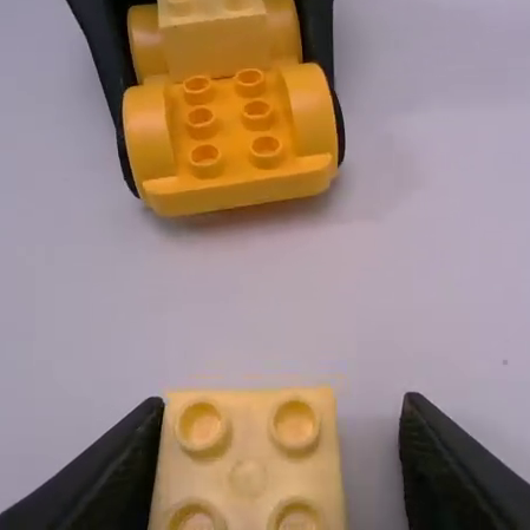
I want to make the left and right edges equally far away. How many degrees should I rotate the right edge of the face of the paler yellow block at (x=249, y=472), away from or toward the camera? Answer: Turn it 5 degrees away from the camera
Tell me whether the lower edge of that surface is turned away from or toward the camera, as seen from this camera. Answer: Toward
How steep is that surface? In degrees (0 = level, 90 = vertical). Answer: 1 degree
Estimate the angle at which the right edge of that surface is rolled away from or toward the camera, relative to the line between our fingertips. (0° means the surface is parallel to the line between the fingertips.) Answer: 1 degree toward
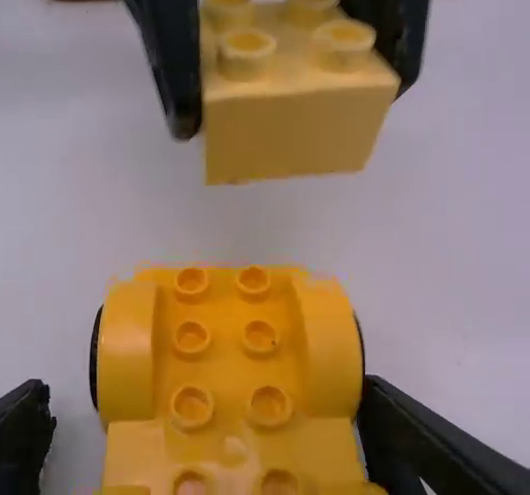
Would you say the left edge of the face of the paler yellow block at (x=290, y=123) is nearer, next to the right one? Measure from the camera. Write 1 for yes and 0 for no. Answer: 1
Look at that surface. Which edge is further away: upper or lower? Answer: Lower
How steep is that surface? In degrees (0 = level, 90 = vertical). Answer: 86 degrees
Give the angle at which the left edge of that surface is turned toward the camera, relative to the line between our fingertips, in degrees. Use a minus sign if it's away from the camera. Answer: 8
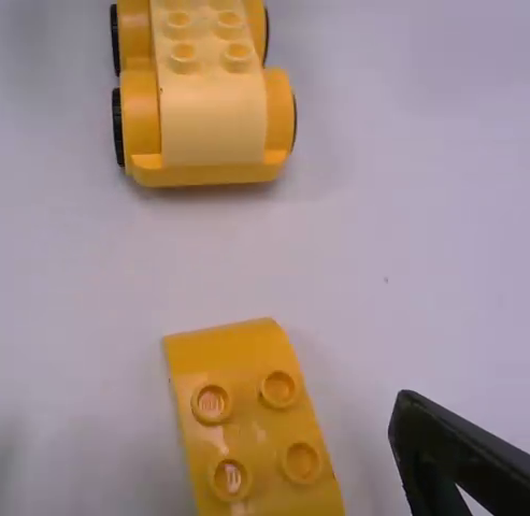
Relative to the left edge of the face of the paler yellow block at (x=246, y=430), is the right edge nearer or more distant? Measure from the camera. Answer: More distant
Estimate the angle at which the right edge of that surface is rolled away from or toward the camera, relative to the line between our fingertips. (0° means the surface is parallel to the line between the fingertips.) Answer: 2 degrees away
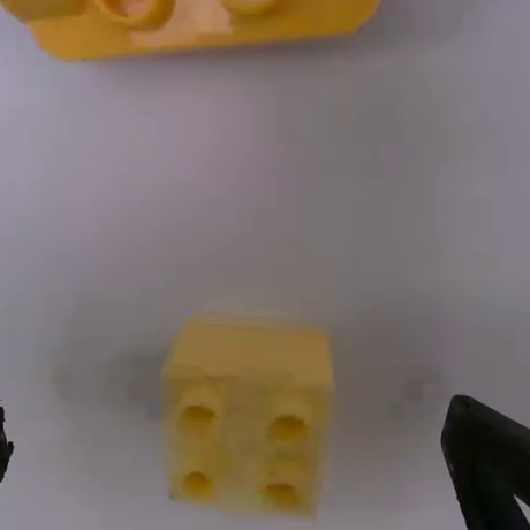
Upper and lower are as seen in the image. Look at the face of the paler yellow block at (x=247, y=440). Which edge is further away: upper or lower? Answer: Lower
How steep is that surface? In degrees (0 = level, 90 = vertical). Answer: 5 degrees
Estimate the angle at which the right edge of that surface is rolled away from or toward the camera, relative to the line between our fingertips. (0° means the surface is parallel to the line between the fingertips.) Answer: 6 degrees toward
